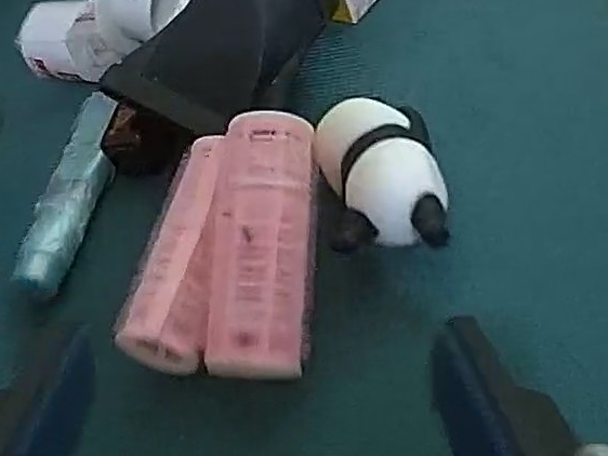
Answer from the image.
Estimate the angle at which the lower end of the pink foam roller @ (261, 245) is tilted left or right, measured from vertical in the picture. 2° left
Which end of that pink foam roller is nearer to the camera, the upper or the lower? lower
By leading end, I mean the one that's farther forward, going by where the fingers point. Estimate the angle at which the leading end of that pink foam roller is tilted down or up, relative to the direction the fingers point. 50° up
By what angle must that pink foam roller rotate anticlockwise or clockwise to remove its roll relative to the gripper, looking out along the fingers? turn it 3° anticlockwise
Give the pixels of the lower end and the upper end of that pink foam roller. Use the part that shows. (256, 378) and (266, 111)
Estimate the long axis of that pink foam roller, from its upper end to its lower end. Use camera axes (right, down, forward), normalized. x=-0.01, y=0.95, z=-0.33
